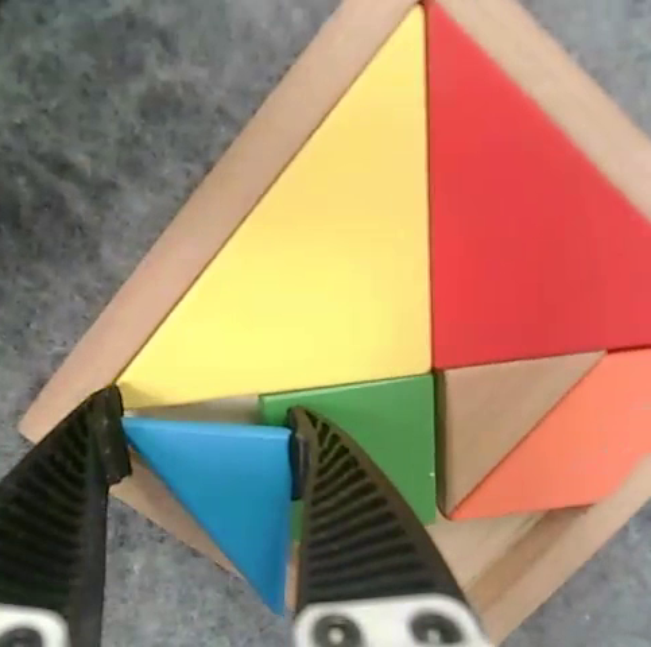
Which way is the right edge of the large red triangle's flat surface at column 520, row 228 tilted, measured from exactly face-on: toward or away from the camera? Away
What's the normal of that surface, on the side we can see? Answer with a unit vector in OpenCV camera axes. [0.24, 0.25, -0.94]
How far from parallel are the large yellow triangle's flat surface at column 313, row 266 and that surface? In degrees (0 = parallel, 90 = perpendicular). 1°
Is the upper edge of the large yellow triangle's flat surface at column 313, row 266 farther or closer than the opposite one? Closer
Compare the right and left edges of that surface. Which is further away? Right
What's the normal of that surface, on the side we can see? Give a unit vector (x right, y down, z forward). [0.23, 0.27, -0.93]
